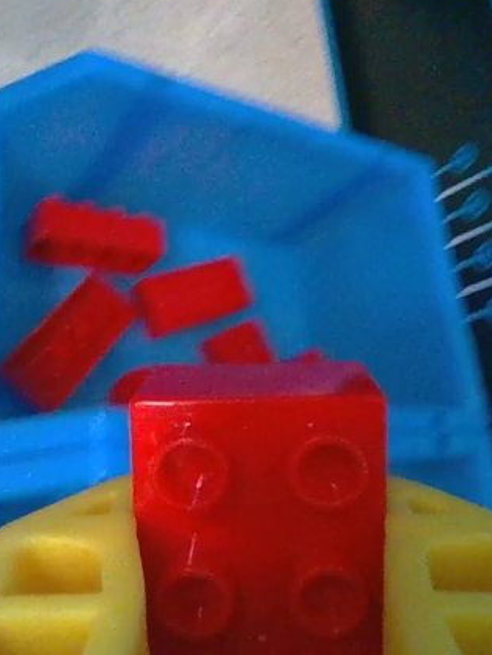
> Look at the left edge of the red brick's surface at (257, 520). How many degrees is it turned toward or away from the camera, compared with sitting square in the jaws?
toward by 1°
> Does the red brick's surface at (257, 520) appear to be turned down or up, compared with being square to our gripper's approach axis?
up
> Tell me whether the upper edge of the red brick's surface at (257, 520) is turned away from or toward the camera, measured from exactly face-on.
toward
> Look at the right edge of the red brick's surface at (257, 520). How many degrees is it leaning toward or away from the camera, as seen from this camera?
0°
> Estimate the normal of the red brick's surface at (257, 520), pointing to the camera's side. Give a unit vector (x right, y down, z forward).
x=-0.02, y=0.14, z=-0.99
